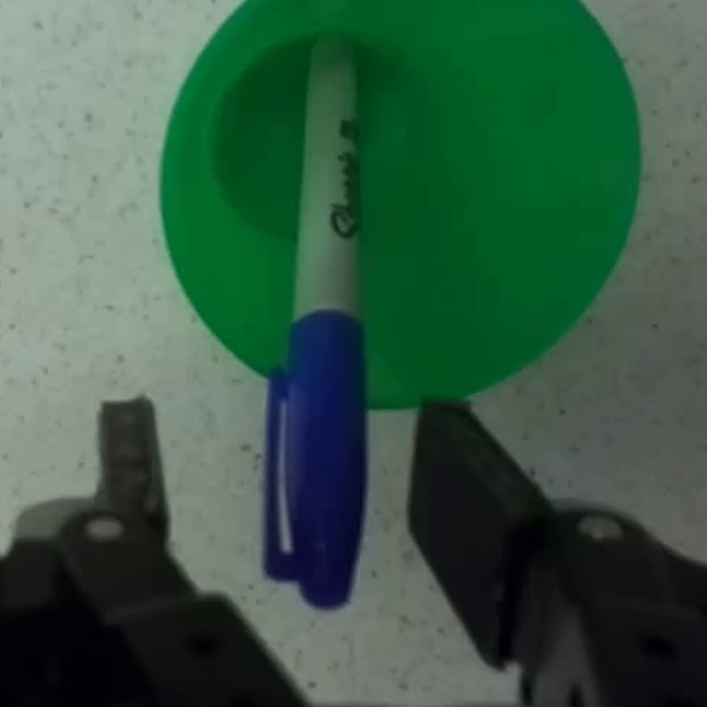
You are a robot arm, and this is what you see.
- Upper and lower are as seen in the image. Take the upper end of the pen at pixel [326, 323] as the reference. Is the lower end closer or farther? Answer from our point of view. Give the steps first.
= Ends: lower [313, 606]; upper [339, 36]
Axis, upper to lower (right, down, forward): (-0.02, 0.78, -0.62)
Result: closer
